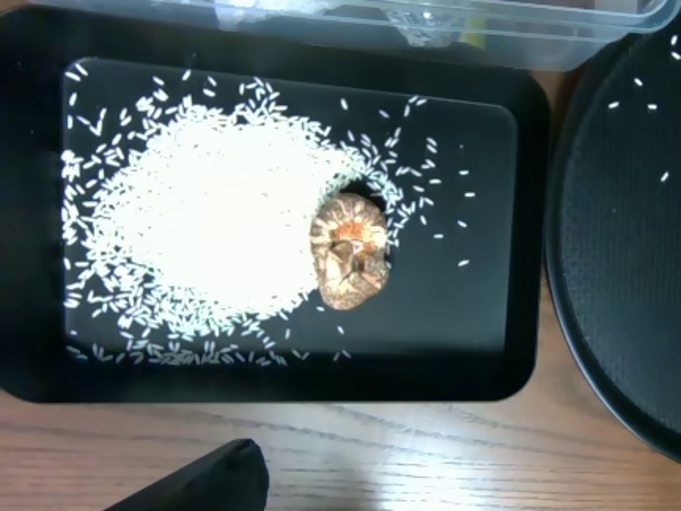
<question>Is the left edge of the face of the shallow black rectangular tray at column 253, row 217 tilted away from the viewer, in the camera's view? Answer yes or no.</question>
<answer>yes</answer>
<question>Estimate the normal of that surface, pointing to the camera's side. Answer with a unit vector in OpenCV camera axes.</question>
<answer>(-0.09, 0.05, -0.99)</answer>
